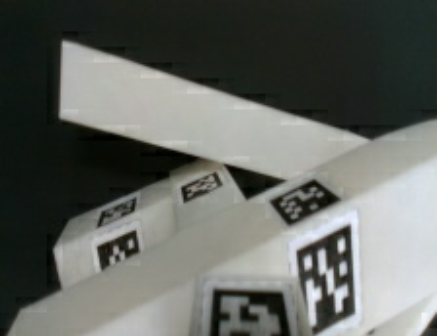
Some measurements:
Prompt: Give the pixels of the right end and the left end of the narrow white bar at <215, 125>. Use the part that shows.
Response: <362, 164> and <60, 83>

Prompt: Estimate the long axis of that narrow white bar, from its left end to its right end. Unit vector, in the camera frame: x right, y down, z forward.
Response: [0.96, 0.12, 0.26]

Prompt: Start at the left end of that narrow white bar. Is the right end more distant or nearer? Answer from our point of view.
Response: More distant

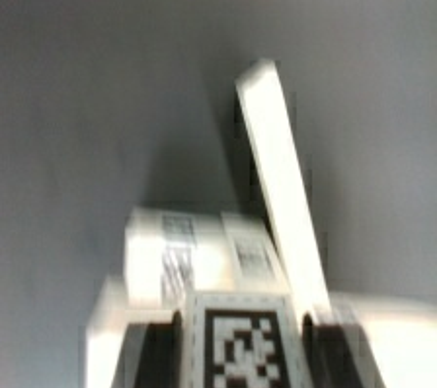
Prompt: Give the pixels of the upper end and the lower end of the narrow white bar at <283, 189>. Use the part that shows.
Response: <250, 69> and <317, 316>

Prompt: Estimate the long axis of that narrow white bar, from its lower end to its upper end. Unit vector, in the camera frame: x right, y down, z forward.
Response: [-0.46, -0.84, -0.27]

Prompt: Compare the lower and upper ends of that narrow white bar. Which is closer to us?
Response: Upper

